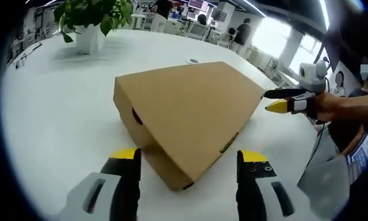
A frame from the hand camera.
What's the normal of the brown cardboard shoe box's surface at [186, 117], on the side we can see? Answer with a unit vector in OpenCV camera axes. x=0.26, y=-0.66, z=-0.70
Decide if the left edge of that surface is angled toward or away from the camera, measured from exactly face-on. toward
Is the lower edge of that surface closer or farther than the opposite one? closer
